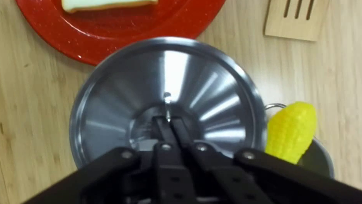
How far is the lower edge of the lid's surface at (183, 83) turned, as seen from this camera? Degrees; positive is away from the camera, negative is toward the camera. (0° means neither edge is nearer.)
0
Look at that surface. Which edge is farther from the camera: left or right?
right
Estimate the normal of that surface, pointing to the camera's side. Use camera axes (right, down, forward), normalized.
x=0.17, y=0.06, z=-0.98
